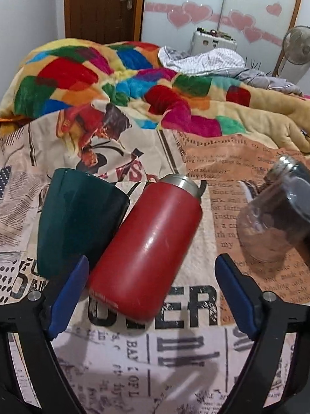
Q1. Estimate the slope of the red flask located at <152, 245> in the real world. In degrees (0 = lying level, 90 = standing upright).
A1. 0°

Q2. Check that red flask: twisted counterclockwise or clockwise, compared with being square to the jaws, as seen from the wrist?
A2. clockwise

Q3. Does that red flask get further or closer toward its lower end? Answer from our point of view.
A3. closer

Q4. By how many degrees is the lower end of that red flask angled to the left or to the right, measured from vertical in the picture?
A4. 27° to the left

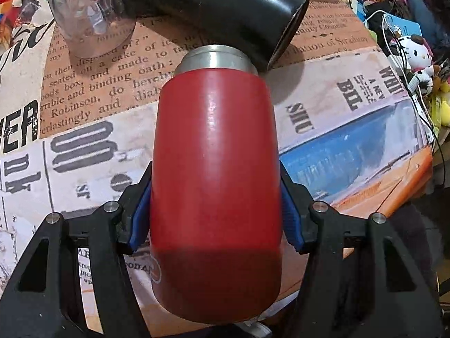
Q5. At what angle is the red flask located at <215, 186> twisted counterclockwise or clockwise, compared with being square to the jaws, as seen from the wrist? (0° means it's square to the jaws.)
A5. 2° counterclockwise

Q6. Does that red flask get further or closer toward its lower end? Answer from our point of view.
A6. closer

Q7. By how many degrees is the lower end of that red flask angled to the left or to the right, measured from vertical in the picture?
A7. 1° to the right

